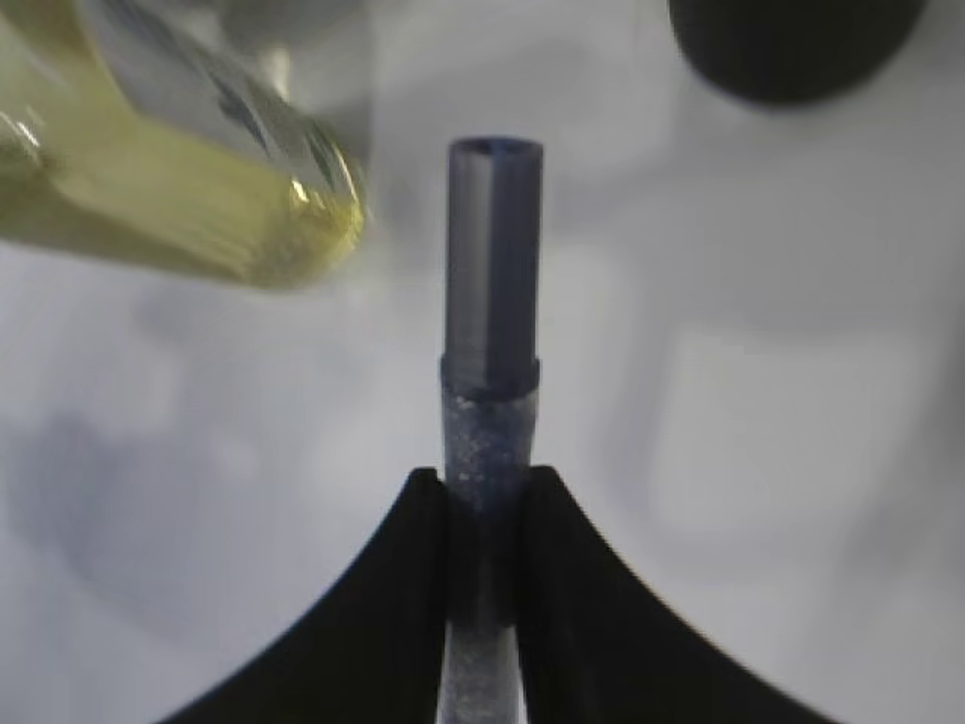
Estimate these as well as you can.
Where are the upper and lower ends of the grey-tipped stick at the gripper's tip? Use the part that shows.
column 495, row 137 and column 492, row 399

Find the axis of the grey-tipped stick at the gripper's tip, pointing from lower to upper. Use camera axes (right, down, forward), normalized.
x=0.01, y=-0.92, z=-0.39

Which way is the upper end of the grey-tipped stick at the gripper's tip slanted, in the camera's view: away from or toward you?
Toward me

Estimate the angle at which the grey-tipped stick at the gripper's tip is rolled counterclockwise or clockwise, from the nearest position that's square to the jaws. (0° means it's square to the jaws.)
0 deg

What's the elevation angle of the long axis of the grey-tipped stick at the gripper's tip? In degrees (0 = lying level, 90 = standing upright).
21 deg

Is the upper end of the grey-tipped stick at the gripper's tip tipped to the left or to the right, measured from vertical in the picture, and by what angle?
1 deg to the right

